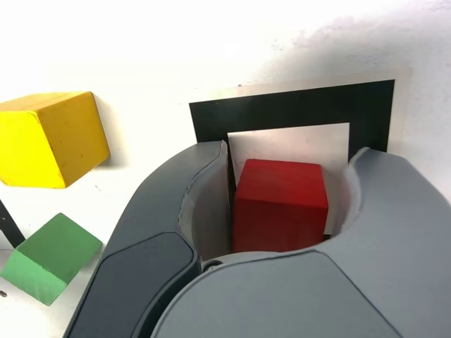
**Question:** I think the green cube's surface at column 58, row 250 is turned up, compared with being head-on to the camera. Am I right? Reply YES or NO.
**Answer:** YES

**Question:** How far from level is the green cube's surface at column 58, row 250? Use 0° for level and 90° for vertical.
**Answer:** 89 deg

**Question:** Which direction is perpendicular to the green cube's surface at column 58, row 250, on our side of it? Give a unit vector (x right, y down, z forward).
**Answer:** (0.63, -0.63, -0.46)

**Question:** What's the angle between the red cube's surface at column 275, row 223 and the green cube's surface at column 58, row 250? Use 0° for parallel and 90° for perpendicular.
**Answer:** 88 deg

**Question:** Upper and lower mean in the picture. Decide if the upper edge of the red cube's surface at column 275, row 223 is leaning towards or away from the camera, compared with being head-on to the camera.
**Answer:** Towards

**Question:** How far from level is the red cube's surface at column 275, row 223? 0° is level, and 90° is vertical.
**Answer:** 3 deg

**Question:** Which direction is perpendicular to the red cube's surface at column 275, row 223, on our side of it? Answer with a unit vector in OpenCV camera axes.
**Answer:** (-0.19, 0.41, -0.89)

